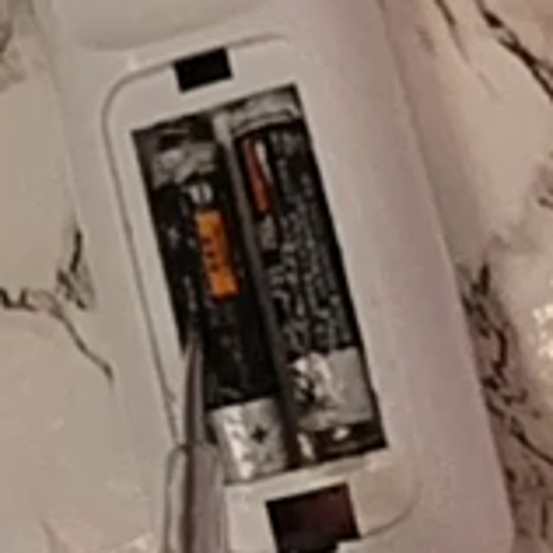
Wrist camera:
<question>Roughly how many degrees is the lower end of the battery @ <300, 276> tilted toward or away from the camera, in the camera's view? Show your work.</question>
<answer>Ends: lower <348, 455>; upper <250, 96>
Axis, upper to lower (right, down, forward): (0.26, 0.96, -0.11)
Result: toward the camera by 6°</answer>
